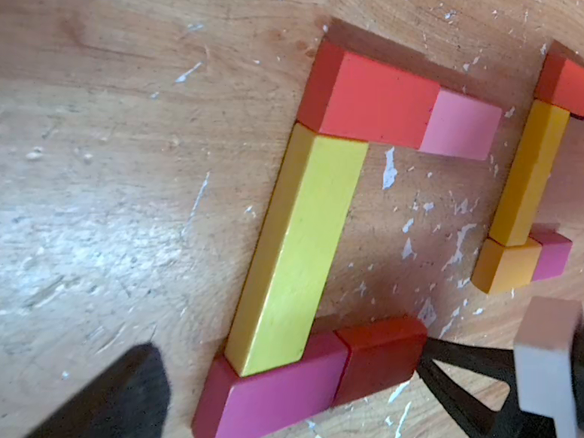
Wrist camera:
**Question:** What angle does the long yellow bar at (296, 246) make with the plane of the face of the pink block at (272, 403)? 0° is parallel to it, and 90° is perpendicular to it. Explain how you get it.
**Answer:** Ends: upper (331, 130); lower (256, 380)
Axis, lower to upper (right, down, forward): (0.27, -0.90, -0.33)
Other normal: (0.56, 0.44, -0.70)
Result: 1 degree

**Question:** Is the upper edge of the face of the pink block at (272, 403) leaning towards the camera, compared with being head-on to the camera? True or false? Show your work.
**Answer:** Normal (right, down, forward): (0.56, 0.44, -0.70)
Result: true

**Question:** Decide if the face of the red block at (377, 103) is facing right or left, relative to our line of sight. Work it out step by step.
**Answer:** Normal (right, down, forward): (0.56, 0.45, -0.69)
Result: right

